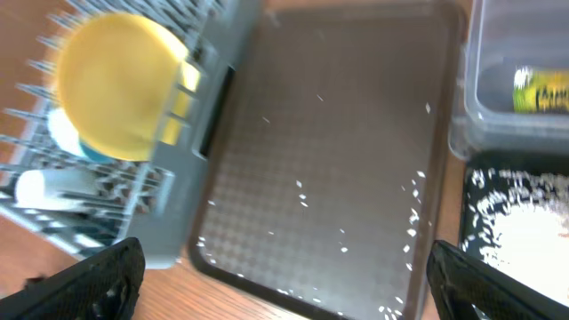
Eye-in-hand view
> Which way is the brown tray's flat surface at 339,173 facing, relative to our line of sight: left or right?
left
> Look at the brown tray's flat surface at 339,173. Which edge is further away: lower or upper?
the upper edge
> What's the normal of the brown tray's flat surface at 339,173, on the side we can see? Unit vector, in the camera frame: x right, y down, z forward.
(-0.39, -0.27, -0.88)
